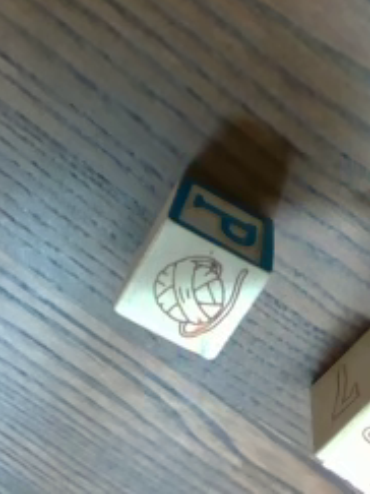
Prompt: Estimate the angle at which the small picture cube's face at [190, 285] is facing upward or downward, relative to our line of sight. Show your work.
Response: Normal (right, down, forward): (-0.14, 0.44, -0.89)
Result: Down by 30 deg.

